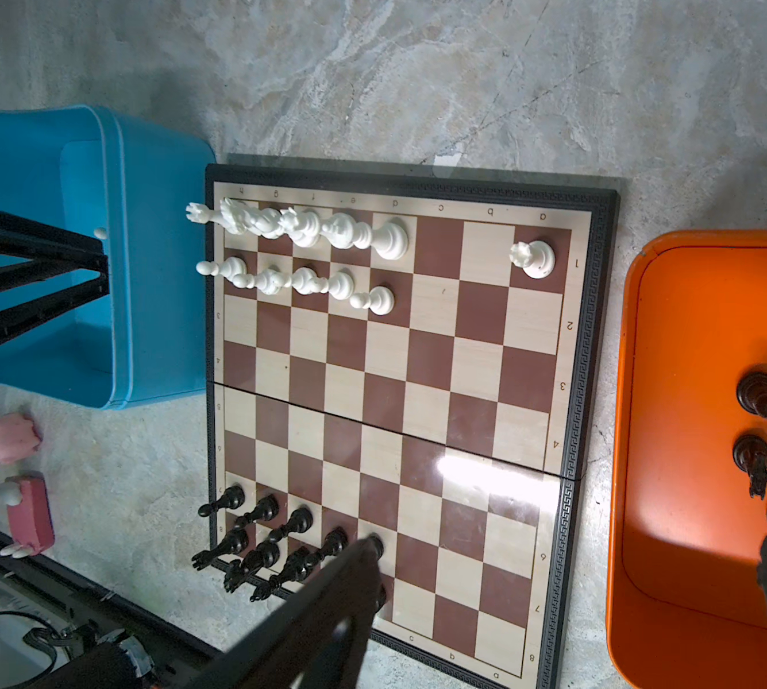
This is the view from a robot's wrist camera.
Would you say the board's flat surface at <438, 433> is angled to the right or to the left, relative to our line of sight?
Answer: left
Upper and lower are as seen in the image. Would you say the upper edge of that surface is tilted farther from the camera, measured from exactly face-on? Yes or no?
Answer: no
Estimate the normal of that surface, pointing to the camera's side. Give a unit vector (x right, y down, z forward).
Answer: x=-0.66, y=0.10, z=-0.74
